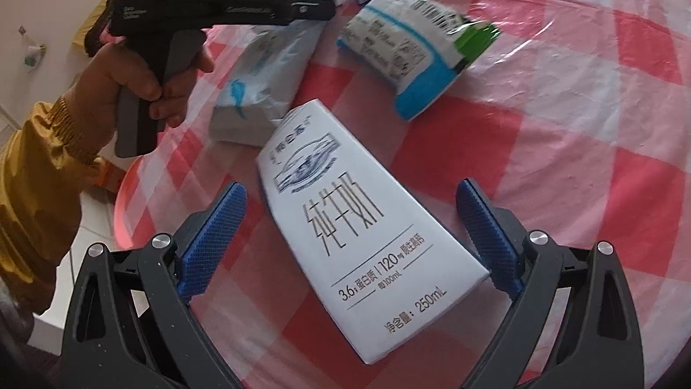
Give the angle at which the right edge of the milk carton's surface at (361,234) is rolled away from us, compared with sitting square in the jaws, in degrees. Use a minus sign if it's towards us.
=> -28
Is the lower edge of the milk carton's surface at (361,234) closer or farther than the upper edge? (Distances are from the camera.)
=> closer
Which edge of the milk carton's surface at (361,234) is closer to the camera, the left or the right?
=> the right edge
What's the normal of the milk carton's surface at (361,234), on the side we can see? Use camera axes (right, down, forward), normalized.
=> (-0.48, -0.33, -0.81)
